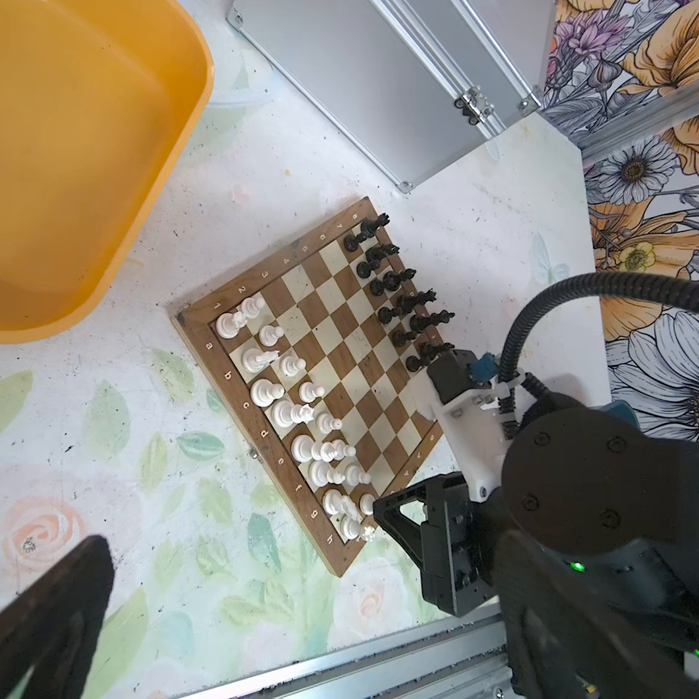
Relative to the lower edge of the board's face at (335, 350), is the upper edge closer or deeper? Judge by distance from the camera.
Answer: Deeper
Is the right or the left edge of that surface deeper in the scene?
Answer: Right
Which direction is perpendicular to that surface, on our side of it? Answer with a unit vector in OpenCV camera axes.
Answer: (0.62, -0.14, -0.77)
